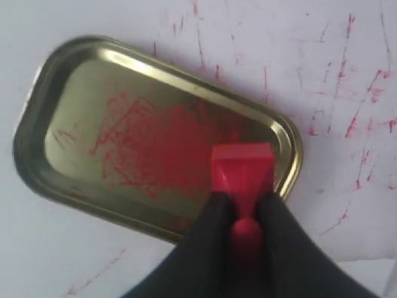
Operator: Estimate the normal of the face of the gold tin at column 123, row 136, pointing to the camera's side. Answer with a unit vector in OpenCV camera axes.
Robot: x=-0.02, y=0.20, z=-0.98
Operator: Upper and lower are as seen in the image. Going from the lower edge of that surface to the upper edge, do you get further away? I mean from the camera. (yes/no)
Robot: no
